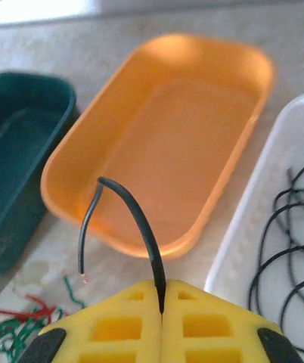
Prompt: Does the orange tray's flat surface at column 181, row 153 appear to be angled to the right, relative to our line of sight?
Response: no

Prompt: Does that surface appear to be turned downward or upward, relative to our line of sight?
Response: upward

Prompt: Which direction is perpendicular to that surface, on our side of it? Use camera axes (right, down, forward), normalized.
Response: x=-0.22, y=-0.47, z=-0.85

